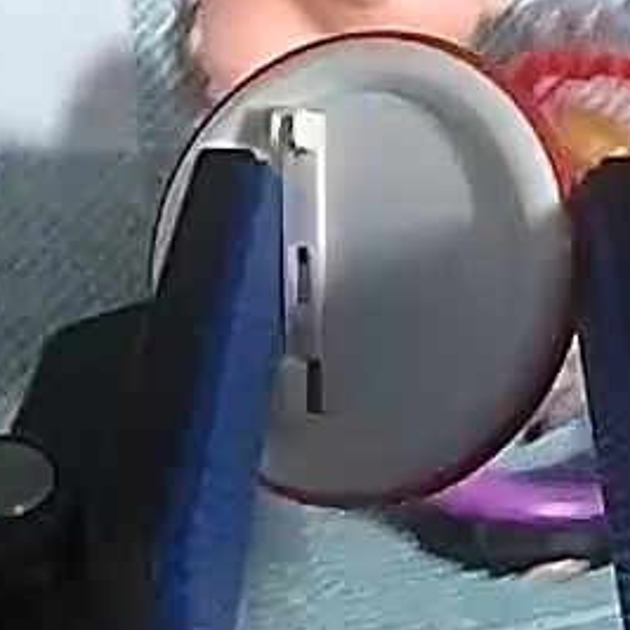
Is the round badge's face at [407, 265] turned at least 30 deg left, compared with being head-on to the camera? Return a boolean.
false
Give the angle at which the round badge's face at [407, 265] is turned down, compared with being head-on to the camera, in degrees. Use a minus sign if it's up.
-12
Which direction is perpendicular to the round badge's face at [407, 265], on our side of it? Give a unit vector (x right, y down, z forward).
[-0.31, -0.16, -0.93]
